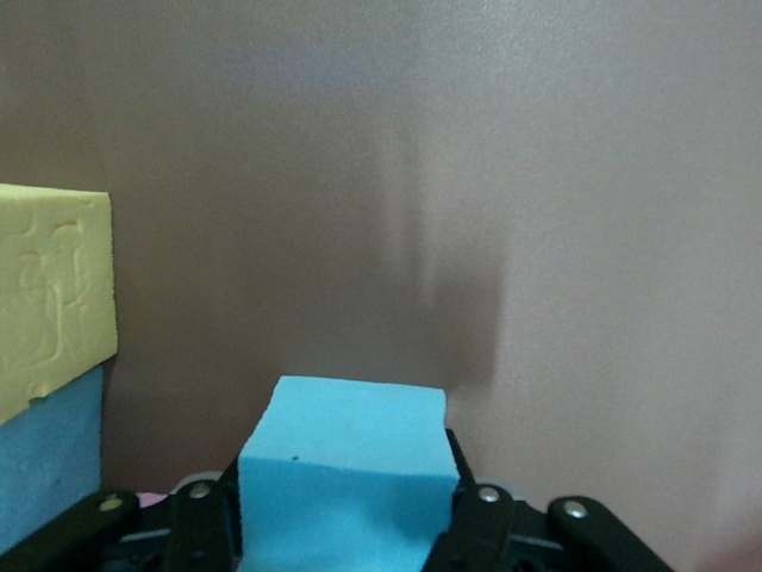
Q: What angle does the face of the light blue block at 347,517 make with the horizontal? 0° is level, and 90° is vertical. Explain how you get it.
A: Normal (right, down, forward): (-0.03, 0.12, -0.99)
Up: (-0.03, 0.21, -0.98)
Result: 5°.
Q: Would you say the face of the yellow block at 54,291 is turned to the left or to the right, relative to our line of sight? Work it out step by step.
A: Normal (right, down, forward): (1.00, 0.09, -0.03)
Result: Right.
